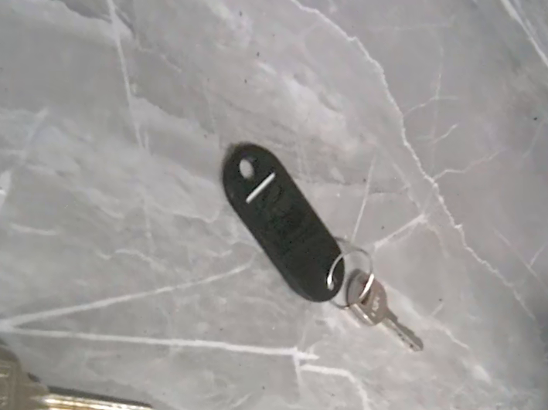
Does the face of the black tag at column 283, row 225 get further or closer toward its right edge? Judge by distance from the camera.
Further.
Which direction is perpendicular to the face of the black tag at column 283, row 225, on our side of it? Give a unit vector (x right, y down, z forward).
x=0.55, y=-0.38, z=-0.75
